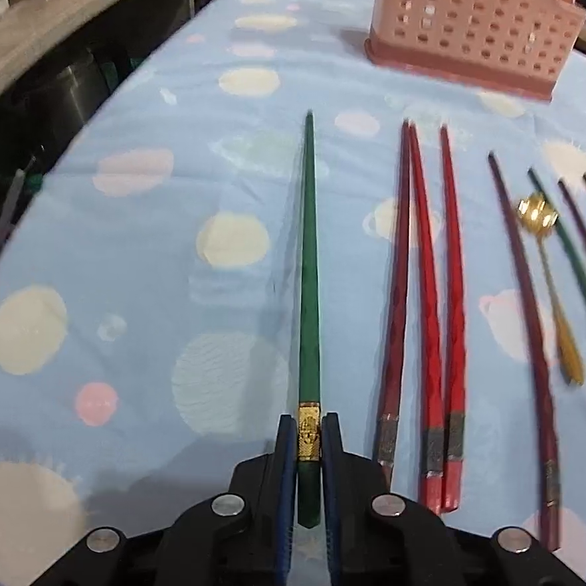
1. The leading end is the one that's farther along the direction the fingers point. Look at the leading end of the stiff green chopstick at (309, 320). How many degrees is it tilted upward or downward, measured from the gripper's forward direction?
37° up.
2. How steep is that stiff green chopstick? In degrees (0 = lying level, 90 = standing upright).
10°.
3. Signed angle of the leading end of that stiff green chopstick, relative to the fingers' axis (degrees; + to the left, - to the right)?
0
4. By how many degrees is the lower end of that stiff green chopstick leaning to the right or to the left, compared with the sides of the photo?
0°.
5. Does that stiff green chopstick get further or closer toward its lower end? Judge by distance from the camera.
Closer.
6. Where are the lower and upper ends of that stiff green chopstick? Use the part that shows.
(311, 527) and (308, 111)
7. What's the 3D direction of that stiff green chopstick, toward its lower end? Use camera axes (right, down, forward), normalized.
x=-0.02, y=0.75, z=-0.67
